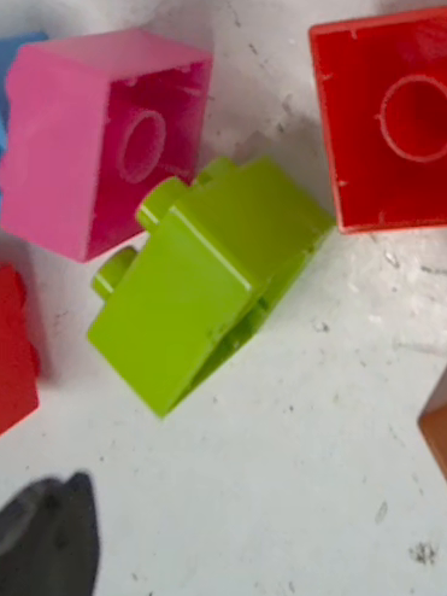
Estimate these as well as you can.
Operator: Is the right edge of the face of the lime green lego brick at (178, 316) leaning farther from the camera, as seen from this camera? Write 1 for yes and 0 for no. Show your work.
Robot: Normal (right, down, forward): x=-0.50, y=0.37, z=-0.78
Result: 0
